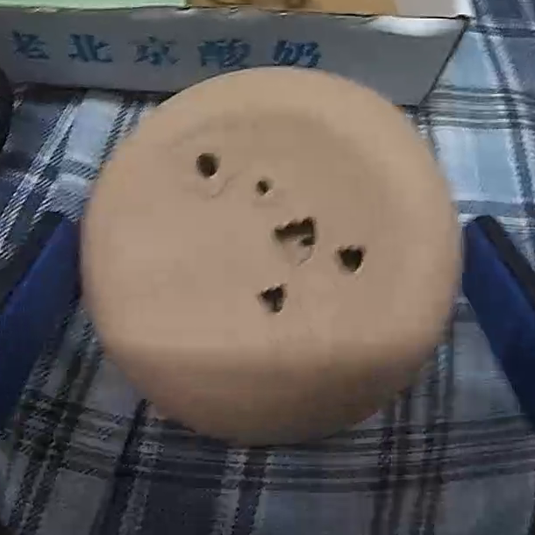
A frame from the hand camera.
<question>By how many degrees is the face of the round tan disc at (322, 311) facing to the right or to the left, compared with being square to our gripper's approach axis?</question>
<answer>9 deg left</answer>
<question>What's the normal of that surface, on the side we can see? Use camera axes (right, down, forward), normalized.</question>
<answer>[-0.12, -0.02, -0.99]</answer>
